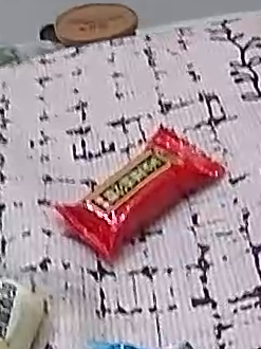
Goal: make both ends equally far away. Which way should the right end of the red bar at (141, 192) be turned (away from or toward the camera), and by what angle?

turn it toward the camera by 33°

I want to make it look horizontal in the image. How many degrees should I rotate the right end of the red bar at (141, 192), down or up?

turn it down by 39°

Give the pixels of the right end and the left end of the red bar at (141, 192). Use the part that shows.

(206, 139) and (75, 246)

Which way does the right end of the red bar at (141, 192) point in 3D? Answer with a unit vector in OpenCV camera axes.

(0.65, -0.53, 0.55)

